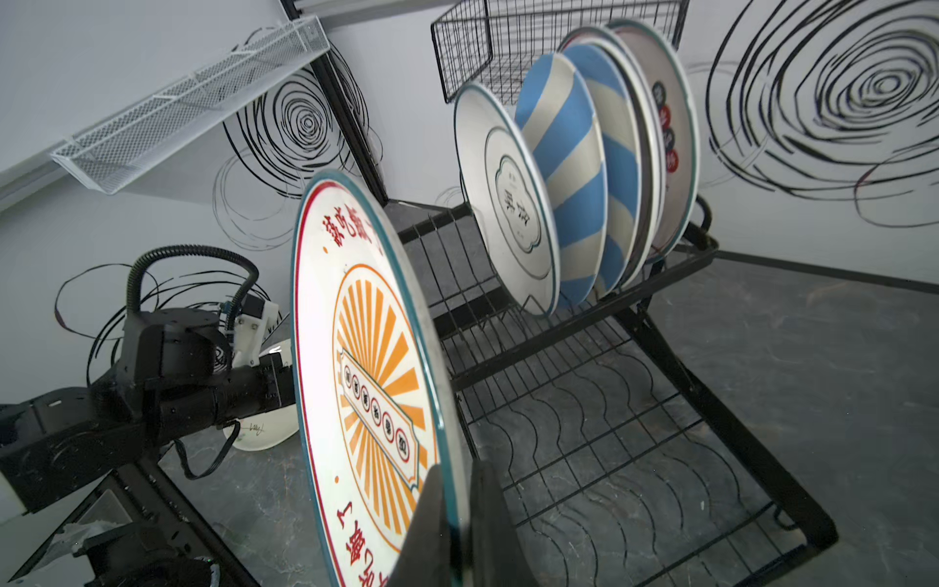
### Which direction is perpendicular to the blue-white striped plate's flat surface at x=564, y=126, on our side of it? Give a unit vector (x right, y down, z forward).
[-0.97, 0.11, -0.22]

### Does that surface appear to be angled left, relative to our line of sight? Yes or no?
Yes

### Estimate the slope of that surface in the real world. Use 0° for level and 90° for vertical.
73 degrees

